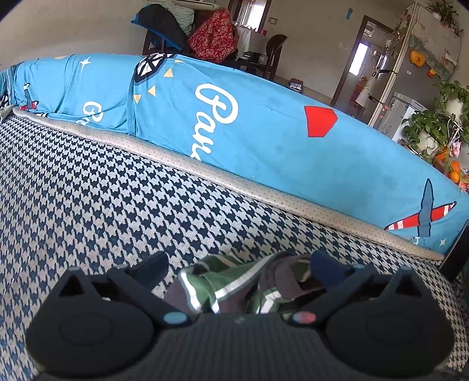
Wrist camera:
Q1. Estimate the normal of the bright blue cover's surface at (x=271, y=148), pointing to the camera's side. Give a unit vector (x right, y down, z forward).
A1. [-0.18, 0.31, -0.93]

